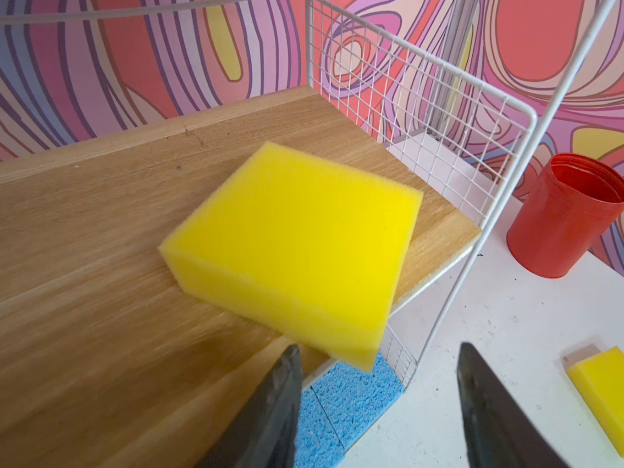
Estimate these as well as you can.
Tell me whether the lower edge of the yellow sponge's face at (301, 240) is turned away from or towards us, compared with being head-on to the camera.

Towards.

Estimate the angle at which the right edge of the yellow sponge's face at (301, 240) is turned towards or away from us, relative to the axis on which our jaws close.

5 degrees away.

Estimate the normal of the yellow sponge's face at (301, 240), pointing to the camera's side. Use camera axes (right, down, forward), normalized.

x=-0.06, y=-0.62, z=-0.78

